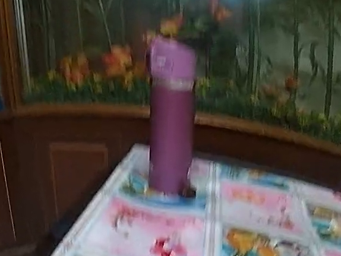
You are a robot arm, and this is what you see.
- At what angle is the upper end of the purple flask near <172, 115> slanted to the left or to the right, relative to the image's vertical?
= 0°.
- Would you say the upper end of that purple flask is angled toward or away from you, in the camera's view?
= Toward me.
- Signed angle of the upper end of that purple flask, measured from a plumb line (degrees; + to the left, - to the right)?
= 4
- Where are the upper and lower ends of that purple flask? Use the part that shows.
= <170, 37> and <169, 195>
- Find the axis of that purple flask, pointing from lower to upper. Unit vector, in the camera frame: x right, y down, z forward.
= x=0.05, y=-0.97, z=-0.22
